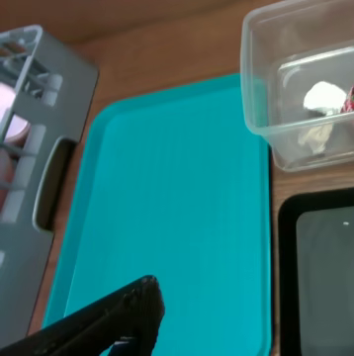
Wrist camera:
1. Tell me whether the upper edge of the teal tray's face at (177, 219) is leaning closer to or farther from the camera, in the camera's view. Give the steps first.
Normal (right, down, forward): [-0.55, -0.38, -0.75]
Result: farther
